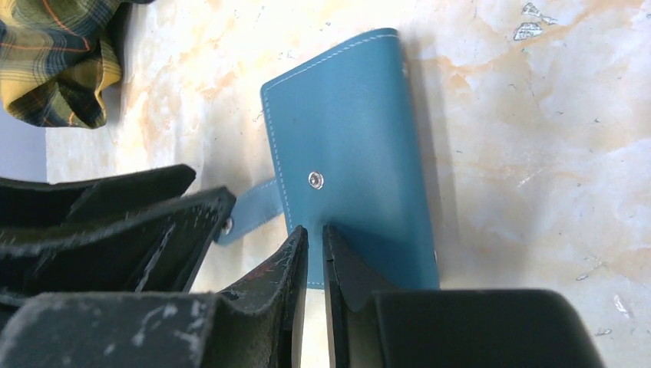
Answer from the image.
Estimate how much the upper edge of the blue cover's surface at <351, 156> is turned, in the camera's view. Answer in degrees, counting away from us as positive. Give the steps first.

Normal (right, down, forward): x=-0.62, y=0.15, z=-0.77
Result: -6

